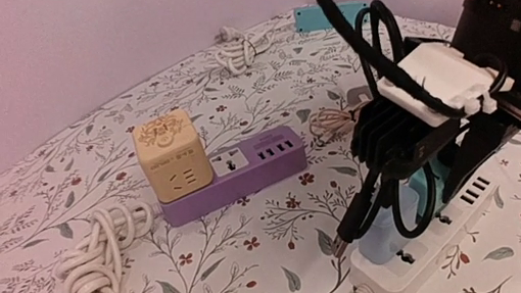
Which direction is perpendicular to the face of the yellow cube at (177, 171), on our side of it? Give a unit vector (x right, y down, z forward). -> (0.42, 0.57, -0.71)
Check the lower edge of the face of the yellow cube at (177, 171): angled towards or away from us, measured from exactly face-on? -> Away from us
